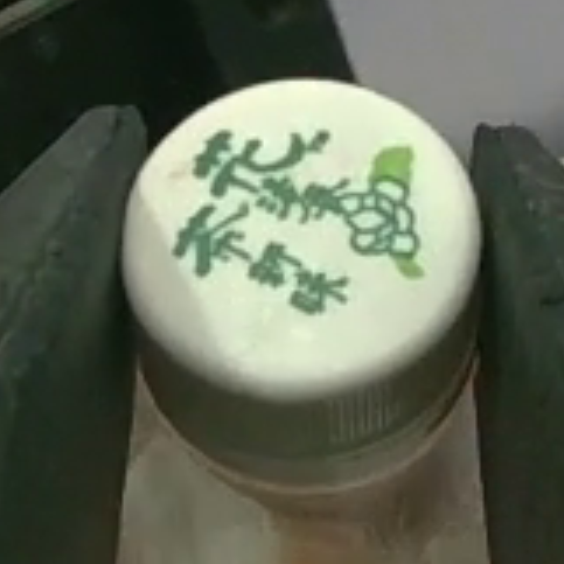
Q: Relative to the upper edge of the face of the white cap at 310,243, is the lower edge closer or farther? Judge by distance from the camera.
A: closer
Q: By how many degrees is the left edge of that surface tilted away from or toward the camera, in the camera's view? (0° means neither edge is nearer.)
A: 4 deg away
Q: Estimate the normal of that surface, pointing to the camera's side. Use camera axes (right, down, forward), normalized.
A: [-0.08, -0.46, -0.88]
